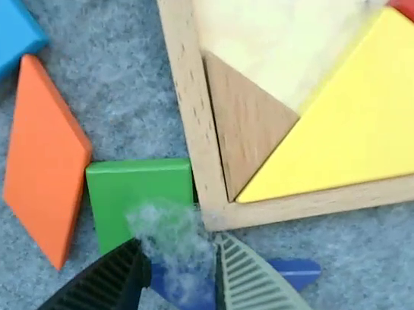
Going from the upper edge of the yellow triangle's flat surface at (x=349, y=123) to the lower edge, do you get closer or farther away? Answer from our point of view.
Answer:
Farther away
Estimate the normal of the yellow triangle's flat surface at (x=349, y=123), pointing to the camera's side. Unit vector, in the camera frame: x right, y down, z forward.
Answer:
(0.02, 0.25, -0.97)
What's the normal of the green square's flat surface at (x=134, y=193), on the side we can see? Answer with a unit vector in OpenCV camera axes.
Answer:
(0.00, 0.26, -0.97)
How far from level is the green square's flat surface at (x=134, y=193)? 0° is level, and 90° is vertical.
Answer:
1 degree
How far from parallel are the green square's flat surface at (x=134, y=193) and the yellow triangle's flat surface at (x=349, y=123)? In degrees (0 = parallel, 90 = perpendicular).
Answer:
1 degree
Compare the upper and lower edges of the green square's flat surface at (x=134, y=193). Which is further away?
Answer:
The lower edge
